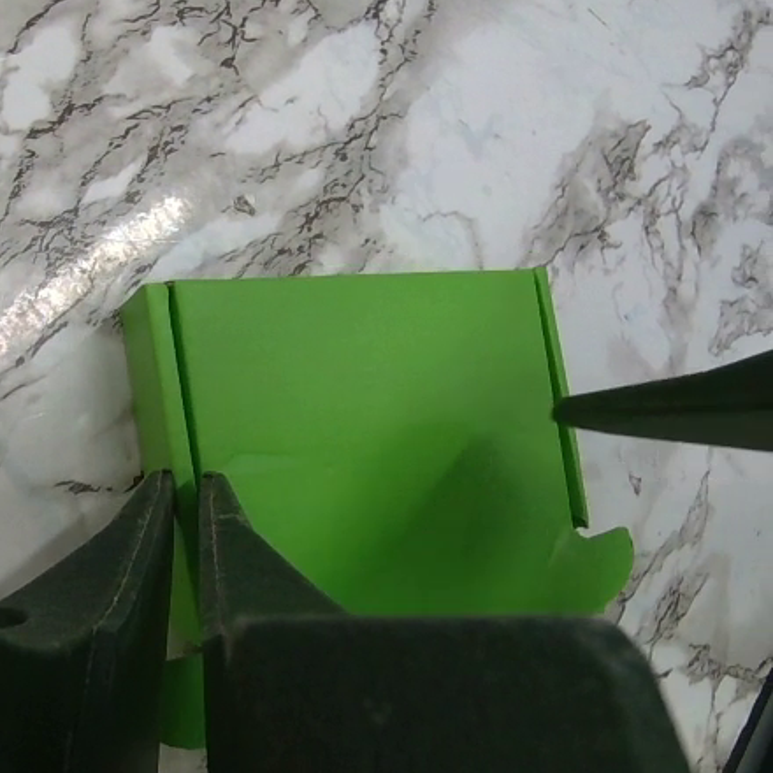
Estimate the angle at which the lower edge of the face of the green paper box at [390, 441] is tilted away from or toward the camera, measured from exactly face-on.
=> 5 degrees toward
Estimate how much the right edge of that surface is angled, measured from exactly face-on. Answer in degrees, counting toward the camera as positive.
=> -39
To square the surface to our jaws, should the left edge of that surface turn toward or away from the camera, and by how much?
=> turn it 24 degrees away from the camera
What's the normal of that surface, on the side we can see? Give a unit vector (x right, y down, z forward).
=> (0.62, -0.14, -0.78)
